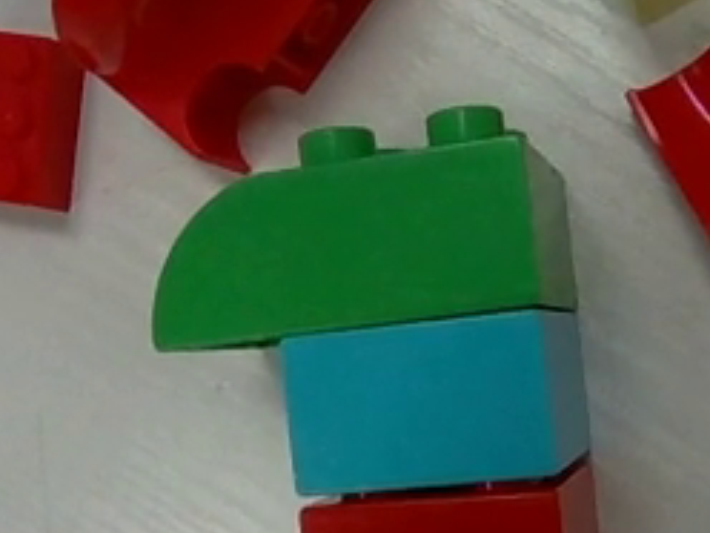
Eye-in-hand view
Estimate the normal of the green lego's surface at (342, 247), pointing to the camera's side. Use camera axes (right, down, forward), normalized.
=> (-0.33, -0.08, -0.94)
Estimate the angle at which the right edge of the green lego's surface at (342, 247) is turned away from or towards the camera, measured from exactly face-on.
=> towards the camera by 20 deg
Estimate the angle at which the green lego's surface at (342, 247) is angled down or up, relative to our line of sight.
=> up by 6 deg
